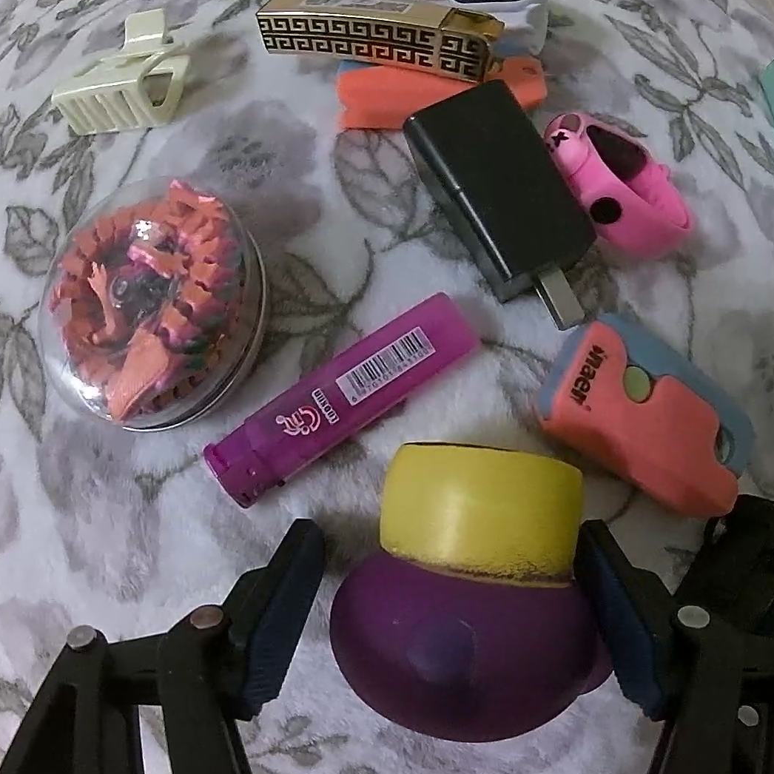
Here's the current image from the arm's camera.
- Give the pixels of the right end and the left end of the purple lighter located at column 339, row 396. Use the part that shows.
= column 461, row 313 and column 220, row 483
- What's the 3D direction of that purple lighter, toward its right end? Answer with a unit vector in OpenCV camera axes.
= x=0.82, y=-0.57, z=0.08
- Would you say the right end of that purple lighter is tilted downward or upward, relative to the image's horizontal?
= up
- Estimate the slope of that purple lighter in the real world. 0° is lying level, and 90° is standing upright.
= 0 degrees
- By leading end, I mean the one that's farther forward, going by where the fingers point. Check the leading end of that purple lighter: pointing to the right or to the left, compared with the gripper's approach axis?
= right
